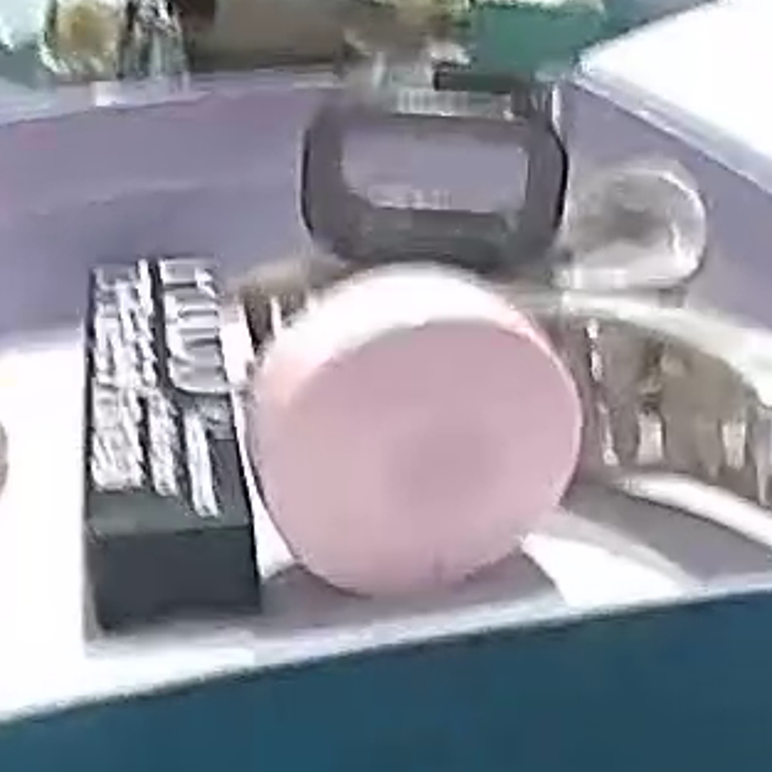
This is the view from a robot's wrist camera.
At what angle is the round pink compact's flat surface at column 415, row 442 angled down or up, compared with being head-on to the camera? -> 23 degrees down.
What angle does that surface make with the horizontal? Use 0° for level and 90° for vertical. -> 86 degrees.
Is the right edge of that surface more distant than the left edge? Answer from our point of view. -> Yes.
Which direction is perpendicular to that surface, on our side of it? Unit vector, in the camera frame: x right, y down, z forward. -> [0.31, 0.33, -0.89]
